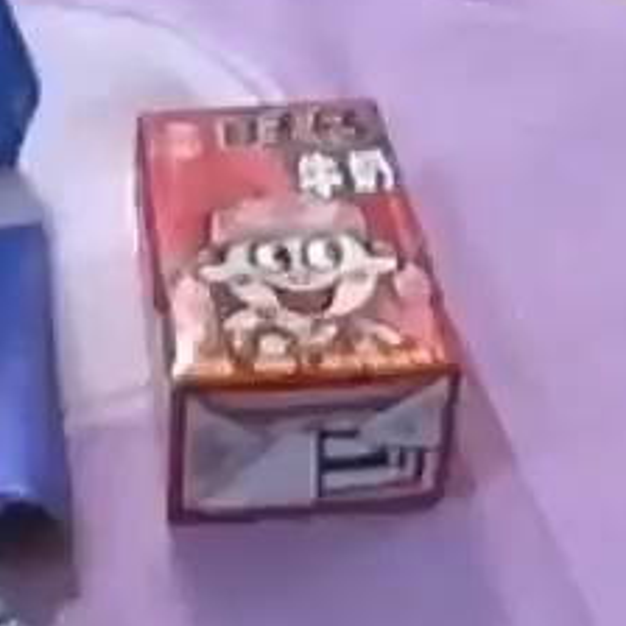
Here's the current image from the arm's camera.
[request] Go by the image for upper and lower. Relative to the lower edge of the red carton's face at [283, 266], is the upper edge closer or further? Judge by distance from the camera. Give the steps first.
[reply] Normal (right, down, forward): (0.03, -0.73, -0.68)
Result: further
